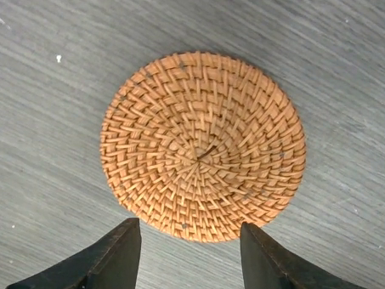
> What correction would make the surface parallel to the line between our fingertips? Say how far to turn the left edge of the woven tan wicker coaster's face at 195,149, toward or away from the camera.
Turn it toward the camera by 2°
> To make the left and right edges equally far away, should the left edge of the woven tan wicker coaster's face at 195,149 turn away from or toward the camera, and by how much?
Turn it toward the camera by 2°
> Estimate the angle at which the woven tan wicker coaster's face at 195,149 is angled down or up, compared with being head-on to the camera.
Down by 17°
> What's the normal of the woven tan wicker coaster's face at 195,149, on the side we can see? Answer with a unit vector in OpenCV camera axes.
x=-0.04, y=0.28, z=-0.96
